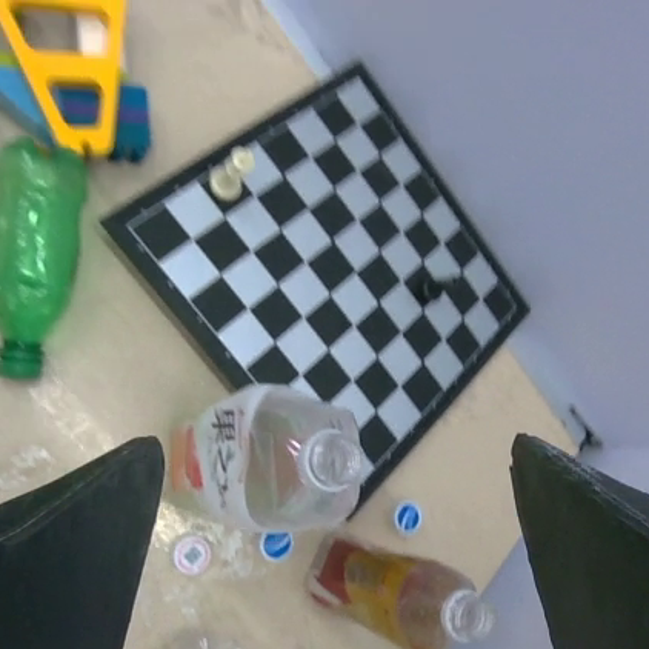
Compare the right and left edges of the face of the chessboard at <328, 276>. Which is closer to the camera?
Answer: The left edge.
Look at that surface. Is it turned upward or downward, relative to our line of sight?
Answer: Upward.
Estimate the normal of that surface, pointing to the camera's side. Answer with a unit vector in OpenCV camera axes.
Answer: (0.45, -0.21, -0.87)
